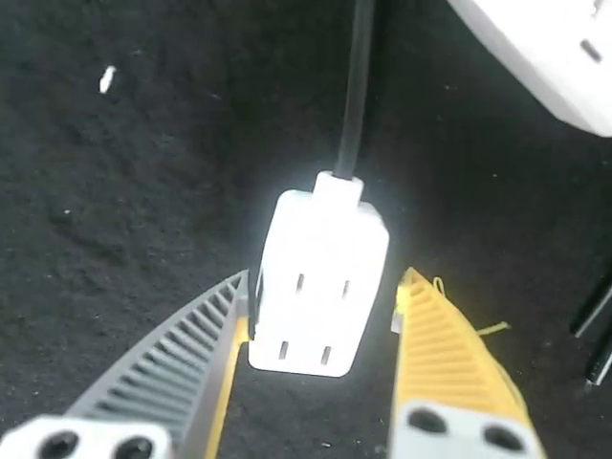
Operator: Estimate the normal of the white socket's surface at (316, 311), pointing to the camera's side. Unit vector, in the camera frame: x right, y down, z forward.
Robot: x=0.06, y=0.39, z=-0.92
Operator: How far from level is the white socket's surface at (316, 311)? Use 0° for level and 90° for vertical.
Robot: 3 deg
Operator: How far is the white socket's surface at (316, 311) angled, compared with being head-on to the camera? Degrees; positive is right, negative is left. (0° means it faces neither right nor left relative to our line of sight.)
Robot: 5
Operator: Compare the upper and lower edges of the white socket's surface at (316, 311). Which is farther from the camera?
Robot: lower
